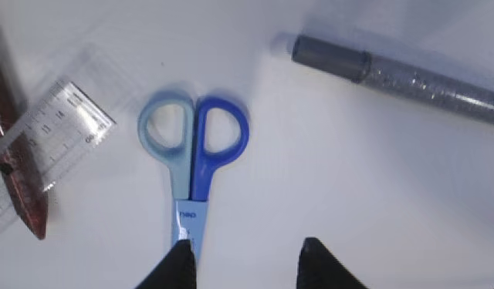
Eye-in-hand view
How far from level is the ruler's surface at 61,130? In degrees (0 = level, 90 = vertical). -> 2 deg
